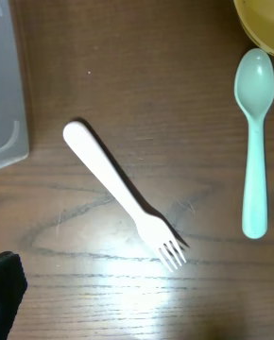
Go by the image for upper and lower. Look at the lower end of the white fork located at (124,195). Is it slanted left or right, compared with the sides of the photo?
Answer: right
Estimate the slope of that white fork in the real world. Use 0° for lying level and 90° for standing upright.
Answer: 1 degree
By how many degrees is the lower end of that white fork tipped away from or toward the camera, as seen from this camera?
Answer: away from the camera by 6 degrees
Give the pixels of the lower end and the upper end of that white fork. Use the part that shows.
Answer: (182,265) and (65,125)
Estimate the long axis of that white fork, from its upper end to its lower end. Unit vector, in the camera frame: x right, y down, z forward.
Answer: x=0.63, y=0.77, z=0.05
